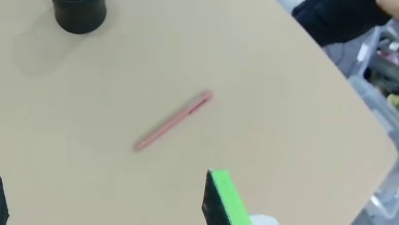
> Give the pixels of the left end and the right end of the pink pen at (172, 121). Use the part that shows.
(134, 150) and (210, 92)
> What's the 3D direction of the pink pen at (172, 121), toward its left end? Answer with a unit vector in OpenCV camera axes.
(-0.75, 0.58, -0.32)
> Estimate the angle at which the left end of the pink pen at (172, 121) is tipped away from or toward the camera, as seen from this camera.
15° toward.
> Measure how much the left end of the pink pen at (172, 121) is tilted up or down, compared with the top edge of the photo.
37° down.
